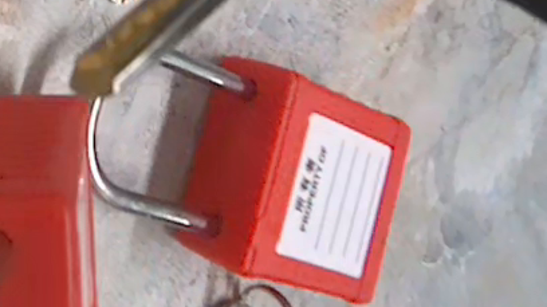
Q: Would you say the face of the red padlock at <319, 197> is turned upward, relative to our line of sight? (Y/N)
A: N
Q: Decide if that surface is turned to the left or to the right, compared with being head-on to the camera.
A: to the right
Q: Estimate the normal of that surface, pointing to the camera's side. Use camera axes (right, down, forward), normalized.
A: (0.74, 0.24, -0.62)
